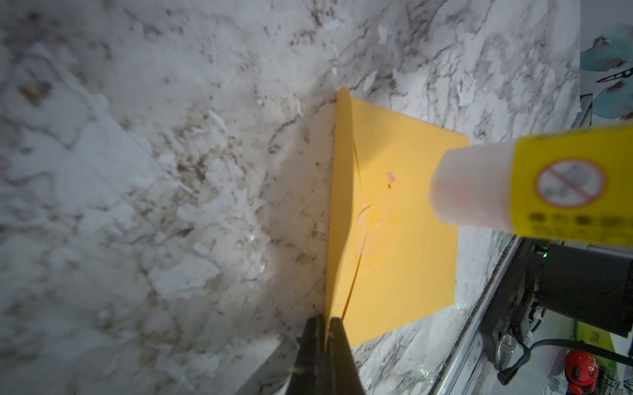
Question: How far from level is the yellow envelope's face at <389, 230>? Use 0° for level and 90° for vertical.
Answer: 0 degrees

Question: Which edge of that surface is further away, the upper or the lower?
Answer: lower

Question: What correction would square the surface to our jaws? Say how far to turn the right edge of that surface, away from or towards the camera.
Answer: turn it towards the camera by 33 degrees

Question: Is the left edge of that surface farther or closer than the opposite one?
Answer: closer

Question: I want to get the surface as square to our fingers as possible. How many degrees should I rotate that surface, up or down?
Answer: turn it down by 19 degrees

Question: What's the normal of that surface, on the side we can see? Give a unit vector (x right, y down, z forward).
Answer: [0.53, 0.10, -0.85]

